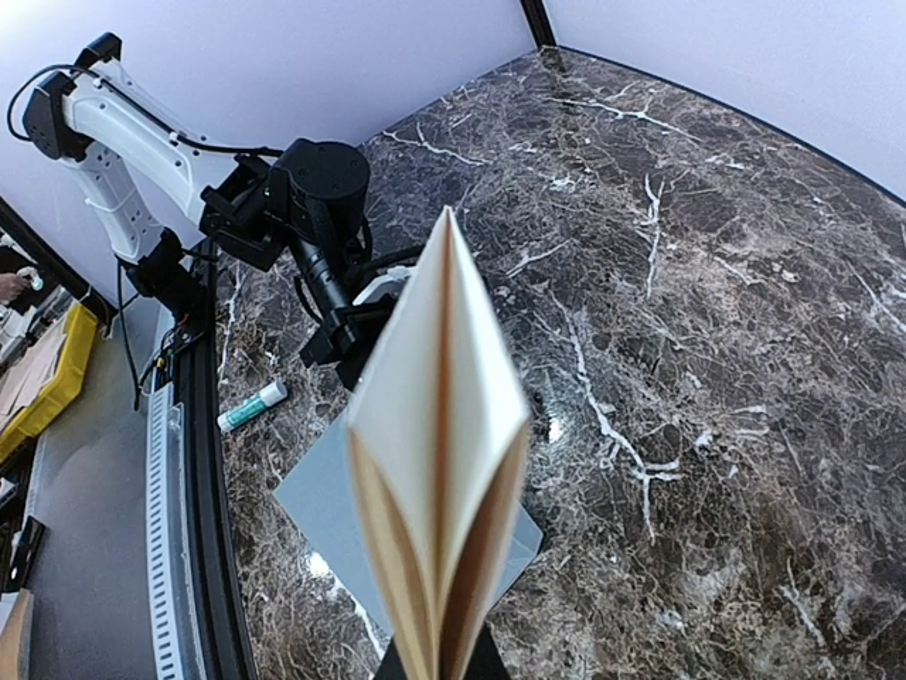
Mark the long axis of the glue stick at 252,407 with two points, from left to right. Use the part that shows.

219,428 and 285,386

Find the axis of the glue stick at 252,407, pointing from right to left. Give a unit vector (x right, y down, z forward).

(-0.86, 0.51, 0.02)

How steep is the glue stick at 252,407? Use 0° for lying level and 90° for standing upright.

0 degrees

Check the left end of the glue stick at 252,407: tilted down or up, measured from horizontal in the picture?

down

